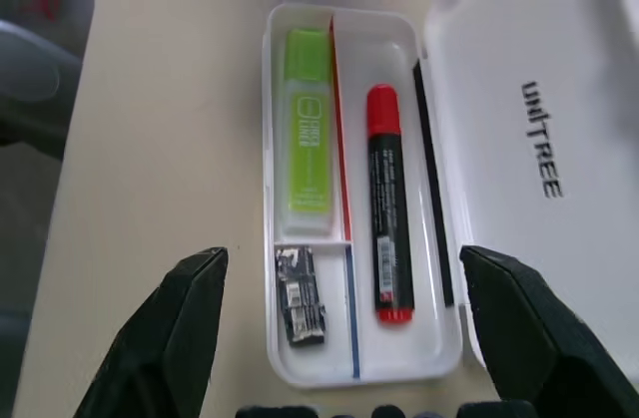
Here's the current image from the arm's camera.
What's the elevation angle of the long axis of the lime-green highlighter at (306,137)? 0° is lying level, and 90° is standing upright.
1 degree.
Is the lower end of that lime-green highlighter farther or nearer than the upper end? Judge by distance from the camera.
Nearer.
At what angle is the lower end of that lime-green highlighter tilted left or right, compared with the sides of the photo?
0 degrees.
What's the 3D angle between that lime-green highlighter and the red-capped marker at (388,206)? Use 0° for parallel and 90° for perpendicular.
1 degree.
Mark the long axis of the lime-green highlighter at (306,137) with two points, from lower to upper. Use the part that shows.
(307,233) and (306,29)
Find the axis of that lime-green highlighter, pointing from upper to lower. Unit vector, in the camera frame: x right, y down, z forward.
[0.01, 0.95, -0.32]
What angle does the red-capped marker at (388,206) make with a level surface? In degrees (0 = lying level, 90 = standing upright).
0 degrees.
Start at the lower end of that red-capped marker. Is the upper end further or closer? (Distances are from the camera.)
Further.
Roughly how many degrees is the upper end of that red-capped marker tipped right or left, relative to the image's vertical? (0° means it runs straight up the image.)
3 degrees left.
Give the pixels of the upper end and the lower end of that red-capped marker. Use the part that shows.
(382,84) and (394,323)
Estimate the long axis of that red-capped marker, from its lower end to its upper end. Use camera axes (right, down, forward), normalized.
[0.00, -0.94, 0.34]
